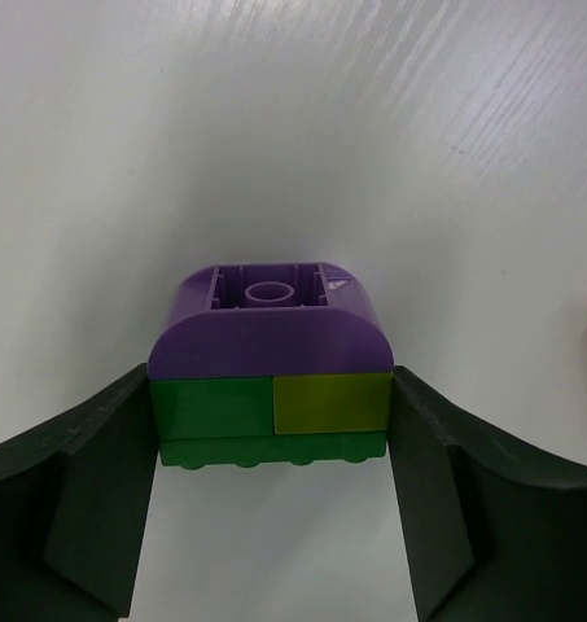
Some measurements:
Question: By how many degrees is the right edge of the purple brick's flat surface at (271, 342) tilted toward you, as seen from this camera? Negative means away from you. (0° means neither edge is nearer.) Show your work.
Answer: Normal (right, down, forward): x=0.04, y=0.34, z=-0.94
Result: 0

